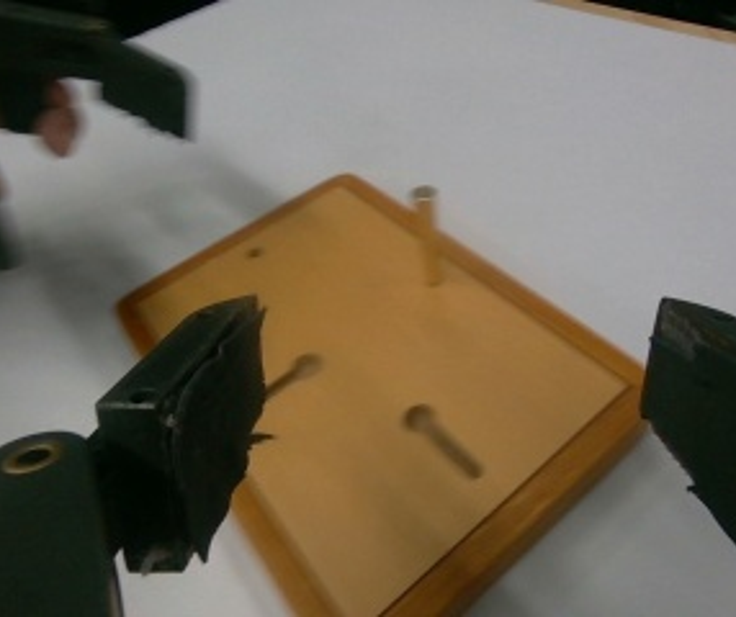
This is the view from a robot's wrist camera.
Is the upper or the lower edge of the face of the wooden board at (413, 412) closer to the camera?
lower

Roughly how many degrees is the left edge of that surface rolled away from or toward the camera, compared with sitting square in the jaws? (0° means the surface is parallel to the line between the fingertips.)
away by 9 degrees

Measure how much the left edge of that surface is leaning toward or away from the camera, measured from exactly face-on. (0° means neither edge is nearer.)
away by 8 degrees

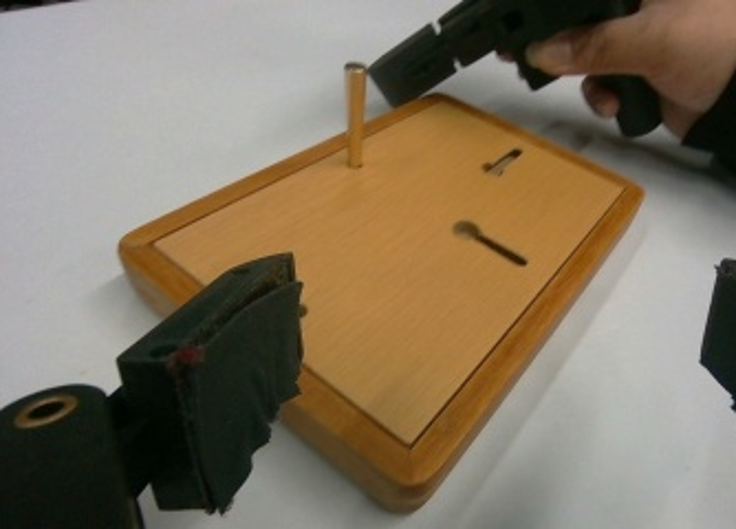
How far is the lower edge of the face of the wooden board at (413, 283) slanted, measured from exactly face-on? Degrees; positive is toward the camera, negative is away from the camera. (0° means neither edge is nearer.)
43

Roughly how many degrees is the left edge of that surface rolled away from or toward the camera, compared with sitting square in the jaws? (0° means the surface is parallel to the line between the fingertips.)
toward by 9 degrees

